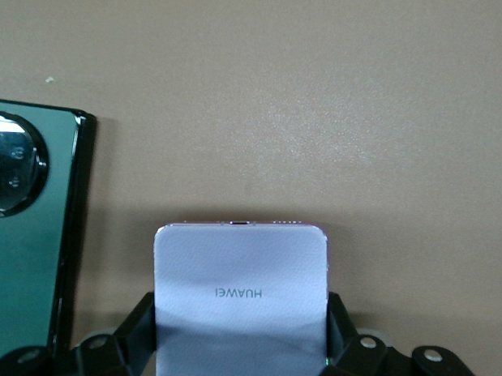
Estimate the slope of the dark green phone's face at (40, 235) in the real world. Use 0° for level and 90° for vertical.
0°.

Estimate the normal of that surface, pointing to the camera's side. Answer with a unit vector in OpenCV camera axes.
(-0.06, 0.02, -1.00)

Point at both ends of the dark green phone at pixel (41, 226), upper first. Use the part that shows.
(46, 105) and (35, 358)

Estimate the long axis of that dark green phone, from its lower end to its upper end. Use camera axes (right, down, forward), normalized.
(0.07, -1.00, -0.05)

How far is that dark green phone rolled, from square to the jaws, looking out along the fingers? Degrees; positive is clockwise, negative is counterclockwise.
5

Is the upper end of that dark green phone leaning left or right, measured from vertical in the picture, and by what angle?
Right by 3°.

